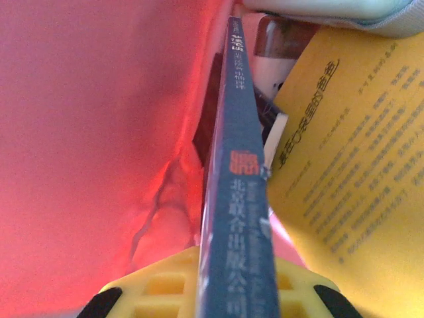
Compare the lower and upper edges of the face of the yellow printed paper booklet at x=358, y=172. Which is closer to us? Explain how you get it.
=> Normal (right, down, forward): [-0.90, -0.16, -0.40]
Result: Lower.
